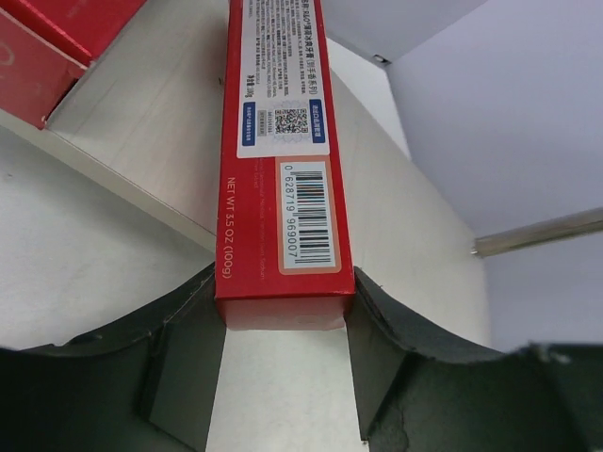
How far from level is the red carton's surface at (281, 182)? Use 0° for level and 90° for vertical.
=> 43°
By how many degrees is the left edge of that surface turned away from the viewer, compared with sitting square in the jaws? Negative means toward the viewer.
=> -2
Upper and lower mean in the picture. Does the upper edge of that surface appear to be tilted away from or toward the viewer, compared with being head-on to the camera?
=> away
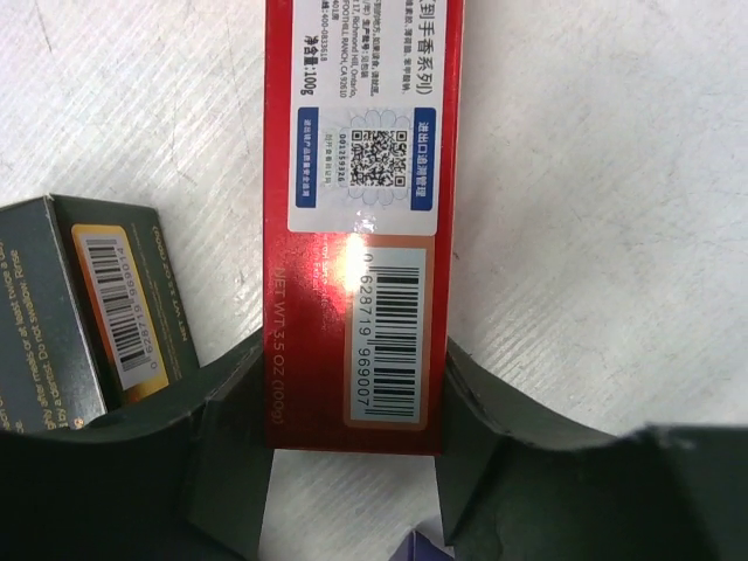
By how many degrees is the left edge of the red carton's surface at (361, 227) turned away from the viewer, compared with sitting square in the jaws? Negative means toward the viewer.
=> 4
